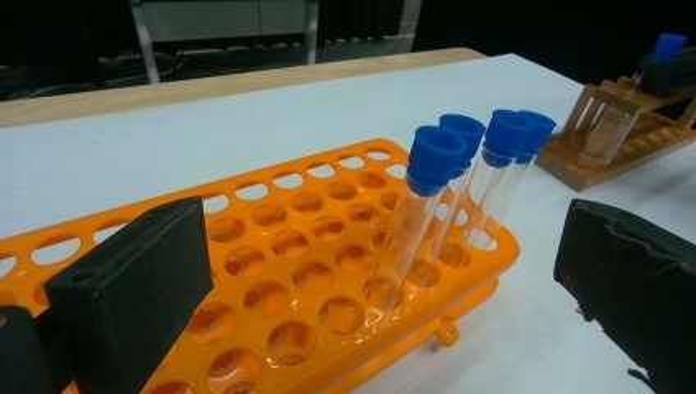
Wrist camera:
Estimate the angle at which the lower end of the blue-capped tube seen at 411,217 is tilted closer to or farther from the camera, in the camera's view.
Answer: 43 degrees farther from the camera
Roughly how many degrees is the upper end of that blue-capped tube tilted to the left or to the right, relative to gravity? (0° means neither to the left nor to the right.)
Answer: 1 degree to the right
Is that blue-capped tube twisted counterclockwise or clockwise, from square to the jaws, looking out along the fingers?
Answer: clockwise
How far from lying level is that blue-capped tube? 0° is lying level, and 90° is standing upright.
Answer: 88 degrees
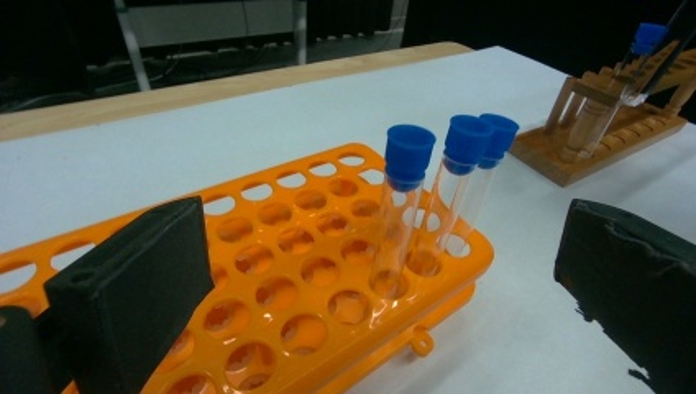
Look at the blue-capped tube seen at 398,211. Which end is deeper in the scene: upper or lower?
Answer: the lower end
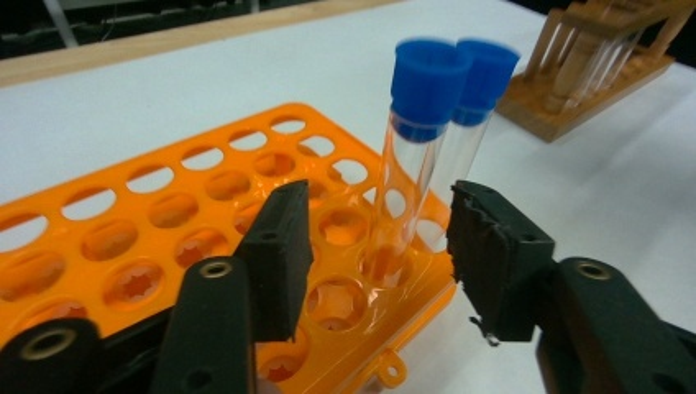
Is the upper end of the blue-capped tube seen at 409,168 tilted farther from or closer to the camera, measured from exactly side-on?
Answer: closer to the camera
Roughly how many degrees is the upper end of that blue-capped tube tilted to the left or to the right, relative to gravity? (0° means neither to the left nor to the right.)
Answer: 2 degrees to the left
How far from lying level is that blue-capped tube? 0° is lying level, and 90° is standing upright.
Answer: 88 degrees
